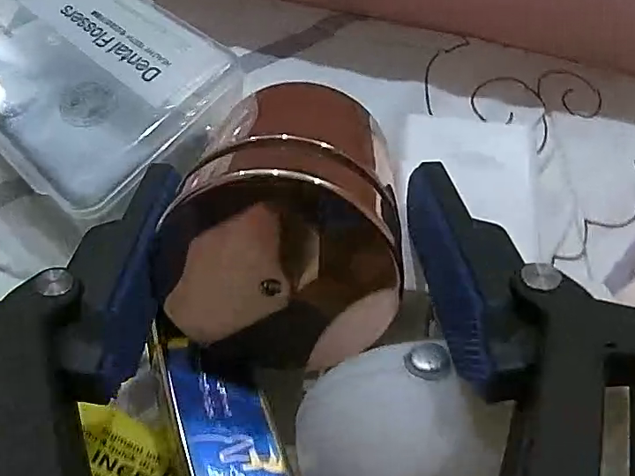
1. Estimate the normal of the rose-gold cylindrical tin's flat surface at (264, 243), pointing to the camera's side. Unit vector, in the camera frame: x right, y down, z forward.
[0.00, 0.45, -0.89]
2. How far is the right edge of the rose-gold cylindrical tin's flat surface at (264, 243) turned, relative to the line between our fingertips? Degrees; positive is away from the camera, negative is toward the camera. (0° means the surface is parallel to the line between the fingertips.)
-3
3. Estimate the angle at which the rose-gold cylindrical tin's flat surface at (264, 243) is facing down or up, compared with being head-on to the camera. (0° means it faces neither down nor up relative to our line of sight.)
Down by 27 degrees
